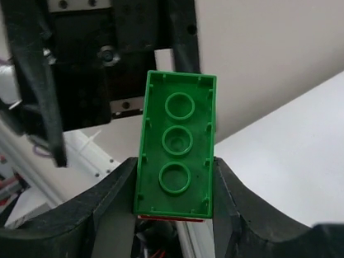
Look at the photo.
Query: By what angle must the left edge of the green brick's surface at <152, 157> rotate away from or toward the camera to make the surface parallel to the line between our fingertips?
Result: Turn it 4 degrees away from the camera
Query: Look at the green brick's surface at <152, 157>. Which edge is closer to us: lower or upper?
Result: Lower
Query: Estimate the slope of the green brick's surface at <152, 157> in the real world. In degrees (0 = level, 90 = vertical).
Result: 53 degrees
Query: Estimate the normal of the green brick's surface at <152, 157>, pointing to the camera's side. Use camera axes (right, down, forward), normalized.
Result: x=0.03, y=-0.32, z=-0.95
